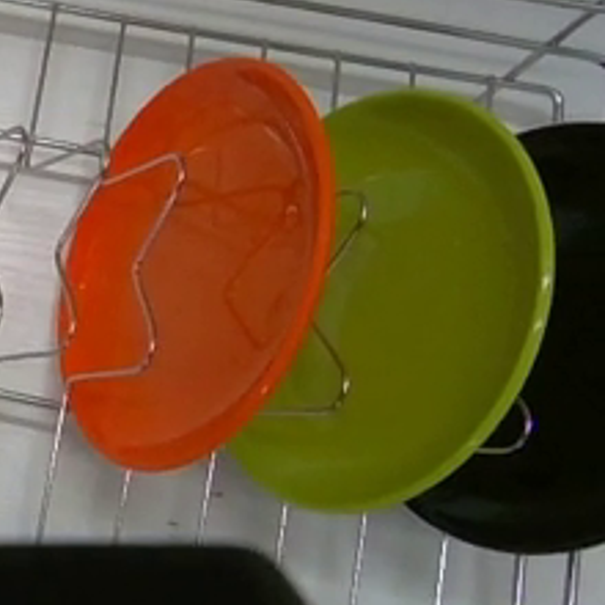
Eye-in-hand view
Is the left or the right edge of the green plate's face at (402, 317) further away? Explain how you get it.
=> Normal (right, down, forward): x=-0.66, y=-0.27, z=-0.70
Result: left
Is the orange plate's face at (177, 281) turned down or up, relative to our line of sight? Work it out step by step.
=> Normal (right, down, forward): x=-0.70, y=-0.29, z=-0.65
Result: up
